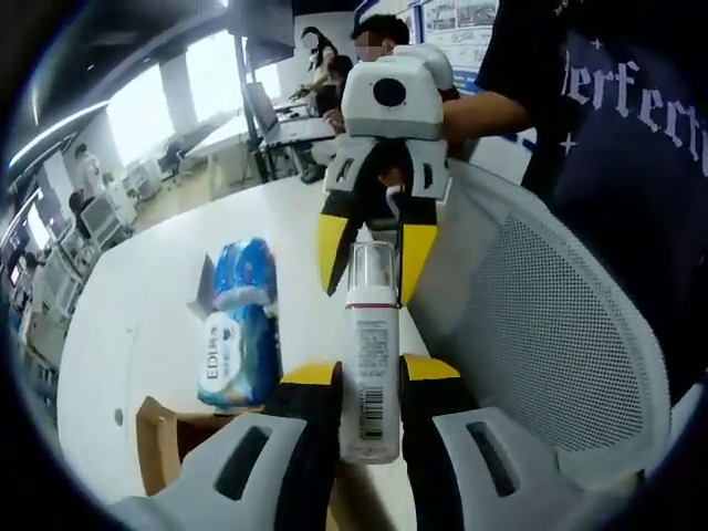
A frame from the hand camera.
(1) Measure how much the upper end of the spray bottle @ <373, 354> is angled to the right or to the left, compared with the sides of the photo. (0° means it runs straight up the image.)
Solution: 0°
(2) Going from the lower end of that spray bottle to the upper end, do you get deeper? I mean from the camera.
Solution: Yep
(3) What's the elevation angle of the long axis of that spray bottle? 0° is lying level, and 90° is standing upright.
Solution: 11°
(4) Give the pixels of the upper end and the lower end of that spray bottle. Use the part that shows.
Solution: <372, 242> and <371, 464>
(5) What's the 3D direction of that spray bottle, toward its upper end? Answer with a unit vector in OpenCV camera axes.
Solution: [0.04, -0.85, 0.53]
